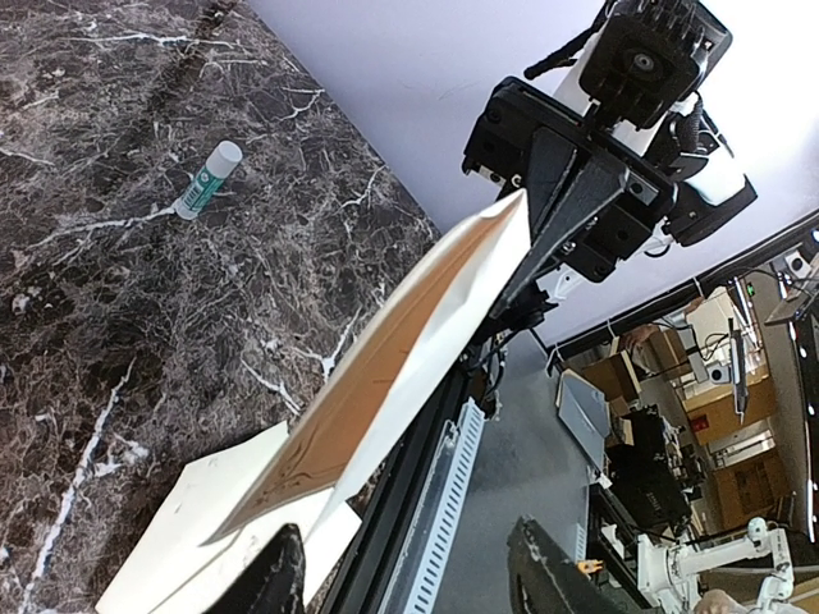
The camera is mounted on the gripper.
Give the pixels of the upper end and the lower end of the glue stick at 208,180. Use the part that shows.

236,145 and 181,217

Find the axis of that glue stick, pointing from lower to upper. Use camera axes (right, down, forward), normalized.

[0.74, -0.43, -0.52]

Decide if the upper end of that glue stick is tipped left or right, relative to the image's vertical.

Right

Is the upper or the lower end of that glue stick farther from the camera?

The lower end

